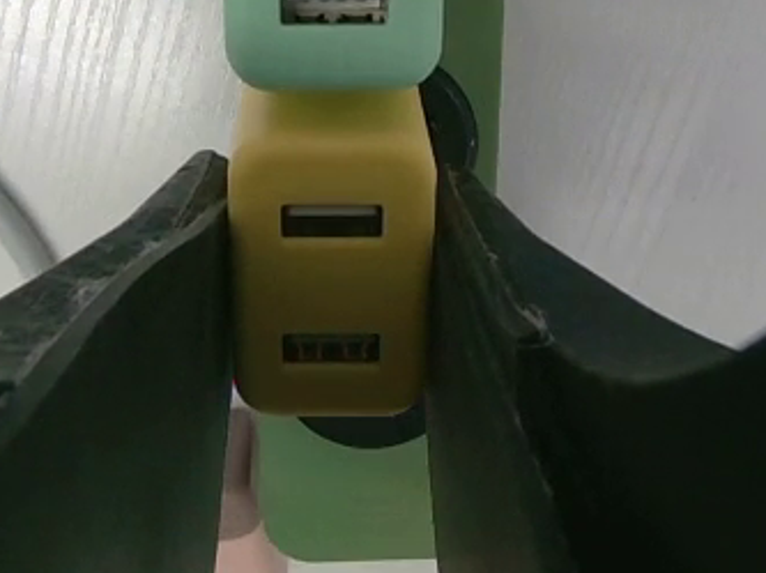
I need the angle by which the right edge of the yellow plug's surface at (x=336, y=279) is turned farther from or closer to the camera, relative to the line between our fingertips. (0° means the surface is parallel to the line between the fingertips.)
Farther from the camera by 1 degree

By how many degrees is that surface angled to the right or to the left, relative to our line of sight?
To the right by 1 degree

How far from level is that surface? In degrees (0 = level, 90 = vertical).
2 degrees

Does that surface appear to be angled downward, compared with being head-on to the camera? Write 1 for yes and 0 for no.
1

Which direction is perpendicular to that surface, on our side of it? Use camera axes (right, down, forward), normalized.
x=0.06, y=0.49, z=-0.87

